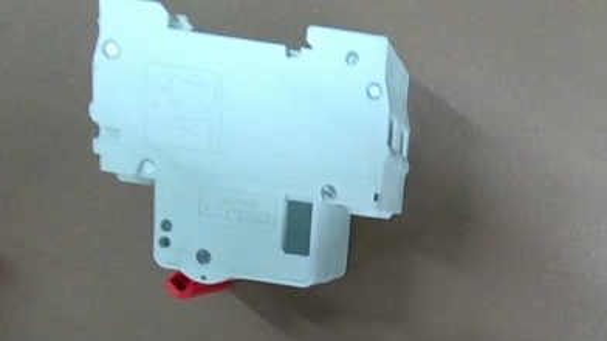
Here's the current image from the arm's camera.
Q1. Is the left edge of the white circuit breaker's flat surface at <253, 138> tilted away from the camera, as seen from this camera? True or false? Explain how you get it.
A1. Normal (right, down, forward): x=-0.30, y=-0.08, z=-0.95
Result: true

